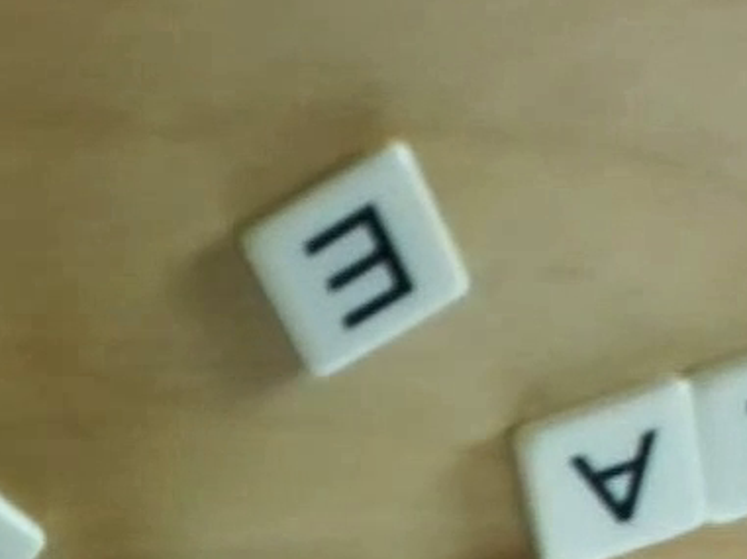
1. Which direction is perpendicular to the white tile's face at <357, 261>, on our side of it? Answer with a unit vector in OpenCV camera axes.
(0.28, 0.25, -0.93)
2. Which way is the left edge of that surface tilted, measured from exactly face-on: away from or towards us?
Towards us.
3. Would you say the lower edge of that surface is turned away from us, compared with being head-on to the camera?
Yes.
